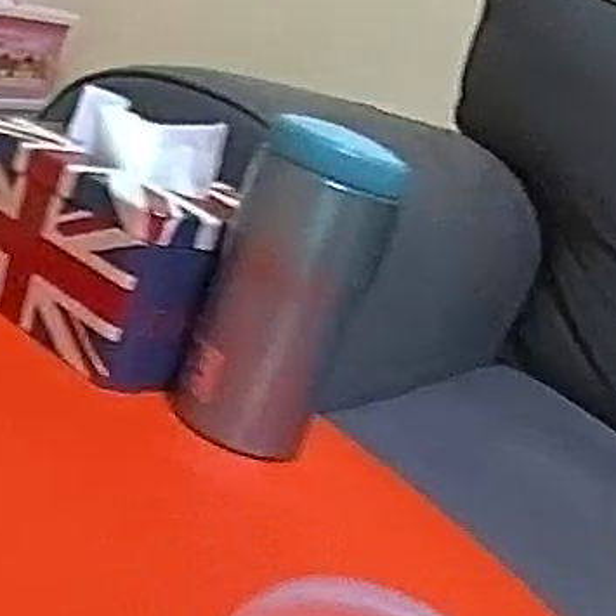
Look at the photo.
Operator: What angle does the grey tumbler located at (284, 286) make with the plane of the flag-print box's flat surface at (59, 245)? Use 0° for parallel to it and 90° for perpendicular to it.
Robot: 1°
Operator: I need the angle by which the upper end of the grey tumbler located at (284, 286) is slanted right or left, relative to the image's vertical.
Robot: right by 21°
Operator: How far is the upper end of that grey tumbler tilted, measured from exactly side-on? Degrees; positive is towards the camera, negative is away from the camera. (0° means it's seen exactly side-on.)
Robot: 15
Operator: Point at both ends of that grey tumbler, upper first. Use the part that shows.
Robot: (344, 128) and (221, 444)
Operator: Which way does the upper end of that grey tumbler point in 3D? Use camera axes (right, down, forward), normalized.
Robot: (0.38, -0.89, -0.27)
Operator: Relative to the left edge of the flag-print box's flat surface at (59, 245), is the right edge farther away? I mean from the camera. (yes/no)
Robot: no
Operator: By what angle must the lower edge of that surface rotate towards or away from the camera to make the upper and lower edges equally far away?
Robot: turn it away from the camera by 1°
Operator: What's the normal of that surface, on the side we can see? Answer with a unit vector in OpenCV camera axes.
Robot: (-0.64, -0.03, -0.77)
